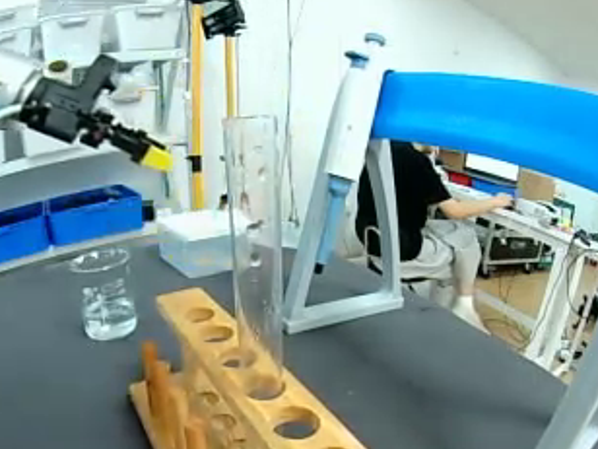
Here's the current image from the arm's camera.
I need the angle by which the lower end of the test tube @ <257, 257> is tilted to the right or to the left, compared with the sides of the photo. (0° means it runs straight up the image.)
To the right by 4°.
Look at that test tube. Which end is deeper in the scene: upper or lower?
The lower end.
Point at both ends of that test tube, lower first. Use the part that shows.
<265, 399> and <246, 117>
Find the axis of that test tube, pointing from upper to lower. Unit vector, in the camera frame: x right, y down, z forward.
[0.01, 0.96, 0.27]
